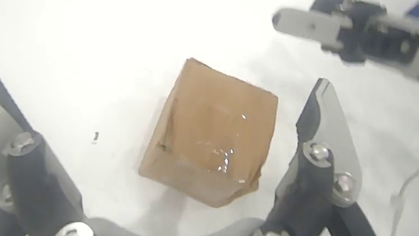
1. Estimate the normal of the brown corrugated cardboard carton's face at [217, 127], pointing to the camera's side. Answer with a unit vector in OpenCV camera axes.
x=0.27, y=-0.31, z=-0.91
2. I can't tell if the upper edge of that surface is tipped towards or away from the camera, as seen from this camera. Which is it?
Away from the camera
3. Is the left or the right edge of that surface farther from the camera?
The right edge
